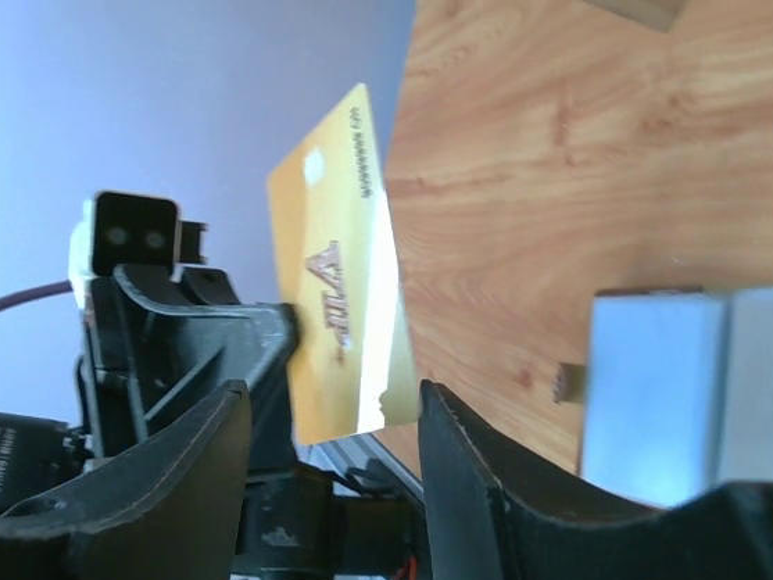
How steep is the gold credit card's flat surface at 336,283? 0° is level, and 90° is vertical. 19°
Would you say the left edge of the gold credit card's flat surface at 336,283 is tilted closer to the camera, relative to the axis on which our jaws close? no
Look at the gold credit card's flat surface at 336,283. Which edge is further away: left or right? the left edge
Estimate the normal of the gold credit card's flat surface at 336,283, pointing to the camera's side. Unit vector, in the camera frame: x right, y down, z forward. (-0.77, -0.05, -0.64)
